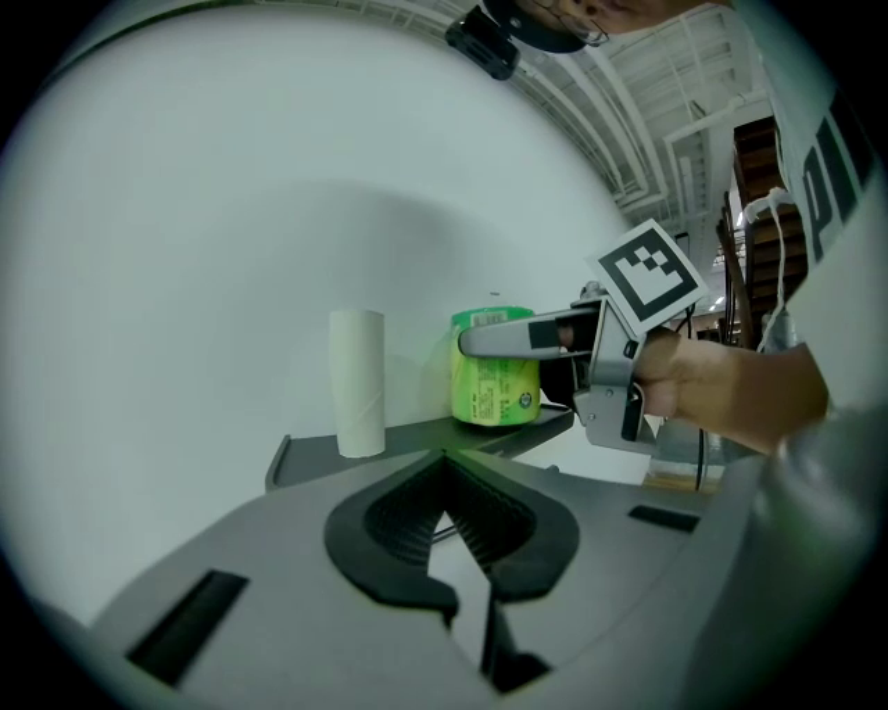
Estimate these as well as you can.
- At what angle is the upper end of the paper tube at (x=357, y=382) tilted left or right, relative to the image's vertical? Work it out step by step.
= Ends: upper (x=356, y=309); lower (x=363, y=457)
Result: 3° left
